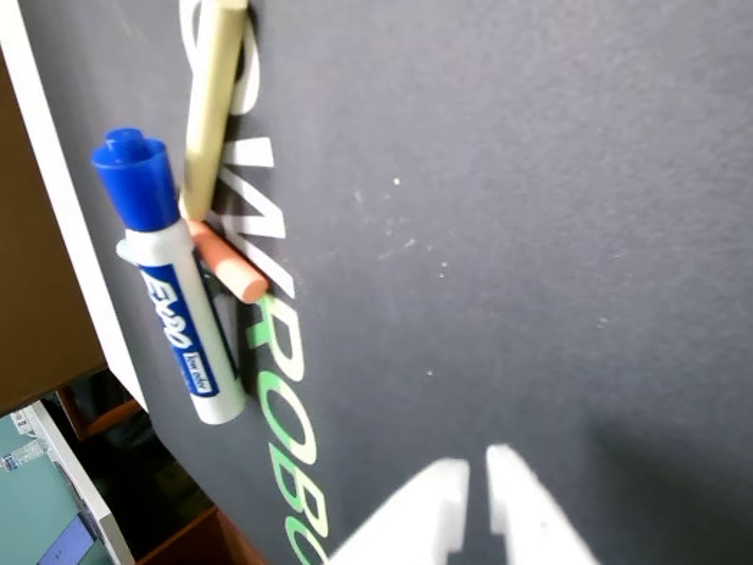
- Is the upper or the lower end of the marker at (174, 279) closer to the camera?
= the upper end
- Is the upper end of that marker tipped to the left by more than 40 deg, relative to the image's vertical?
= no
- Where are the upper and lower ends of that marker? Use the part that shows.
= (122, 128) and (224, 422)
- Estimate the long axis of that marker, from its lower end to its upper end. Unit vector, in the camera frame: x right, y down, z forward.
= [-0.05, -0.77, -0.63]
